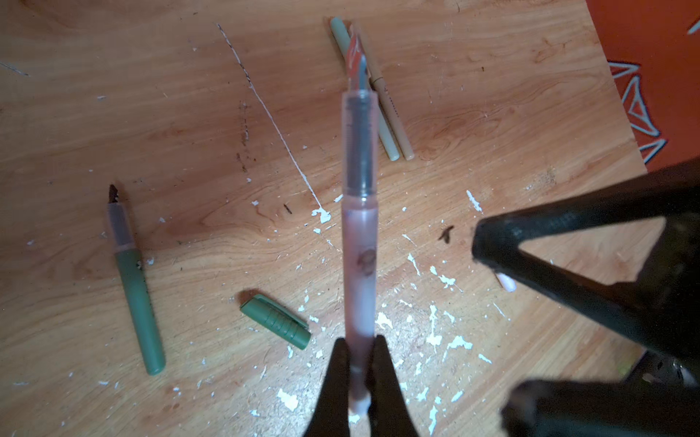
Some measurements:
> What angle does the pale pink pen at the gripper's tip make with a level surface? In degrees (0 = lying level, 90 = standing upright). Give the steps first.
Ends: lower (360,414); upper (358,34)
Axis, upper to lower (right, down, forward): x=0.01, y=0.96, z=0.28
Up: x=0.31, y=-0.09, z=-0.95
Result: 20°
